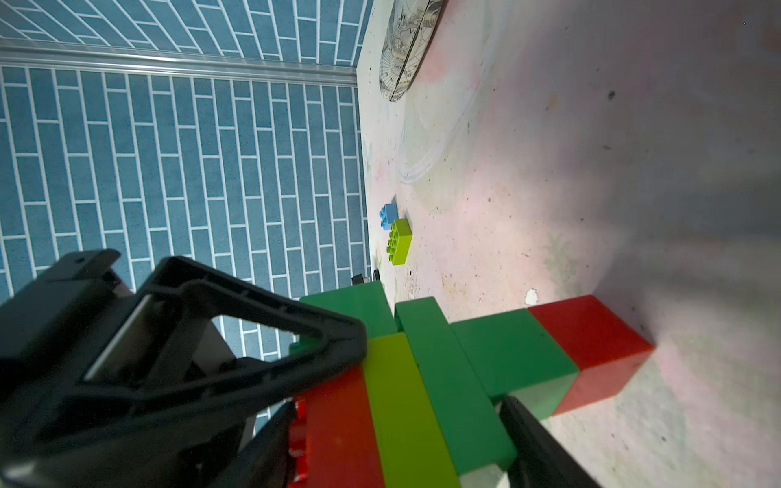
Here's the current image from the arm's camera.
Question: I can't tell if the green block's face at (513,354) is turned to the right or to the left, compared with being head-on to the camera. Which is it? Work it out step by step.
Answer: Normal (right, down, forward): (0.07, -0.83, -0.55)
Result: right

